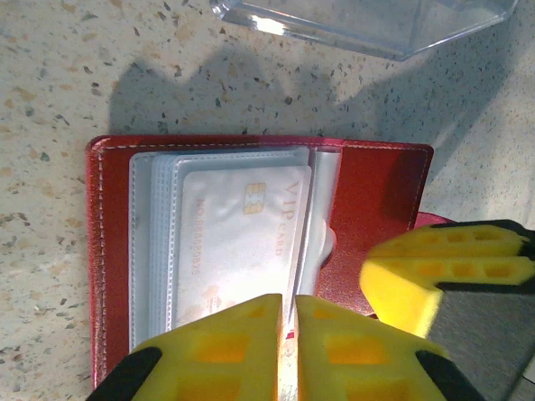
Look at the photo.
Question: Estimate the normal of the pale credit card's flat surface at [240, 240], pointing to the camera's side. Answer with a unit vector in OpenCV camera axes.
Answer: [0.58, 0.33, -0.75]

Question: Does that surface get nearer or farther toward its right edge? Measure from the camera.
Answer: Farther.

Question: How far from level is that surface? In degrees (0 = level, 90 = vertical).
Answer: 0 degrees.

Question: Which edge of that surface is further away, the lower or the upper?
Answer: The lower edge.

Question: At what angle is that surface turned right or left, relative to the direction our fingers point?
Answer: 39 degrees right.

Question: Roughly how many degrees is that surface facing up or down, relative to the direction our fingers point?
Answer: 5 degrees up.

